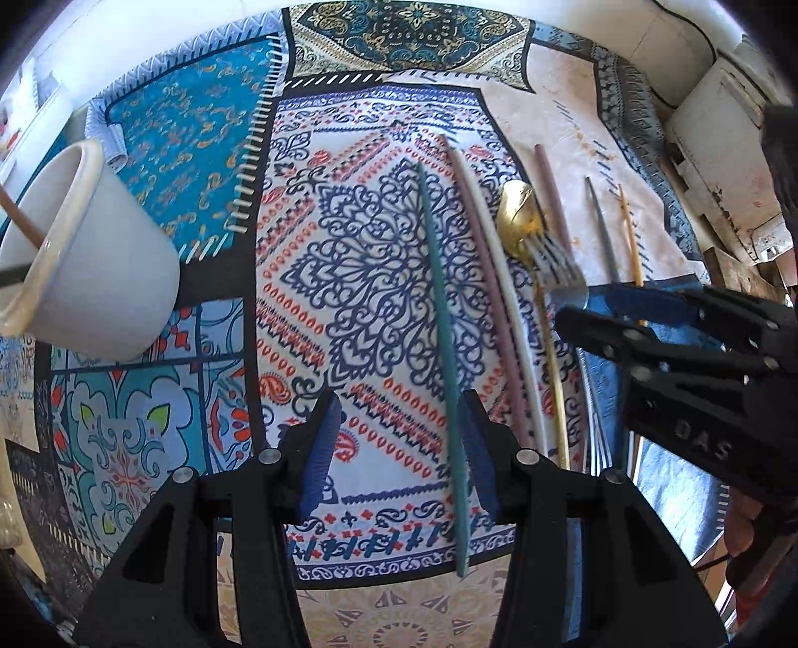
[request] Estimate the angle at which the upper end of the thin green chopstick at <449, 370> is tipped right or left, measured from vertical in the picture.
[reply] Left by 6°
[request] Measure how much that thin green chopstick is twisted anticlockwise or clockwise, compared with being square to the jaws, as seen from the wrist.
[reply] Anticlockwise by 6°
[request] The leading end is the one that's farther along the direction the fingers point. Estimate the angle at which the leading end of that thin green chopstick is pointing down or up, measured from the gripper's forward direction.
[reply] Up by 60°
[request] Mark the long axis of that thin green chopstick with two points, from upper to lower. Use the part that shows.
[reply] <419, 162> and <464, 577>
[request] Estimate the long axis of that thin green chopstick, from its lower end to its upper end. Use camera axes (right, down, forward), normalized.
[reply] [-0.09, -0.97, 0.25]
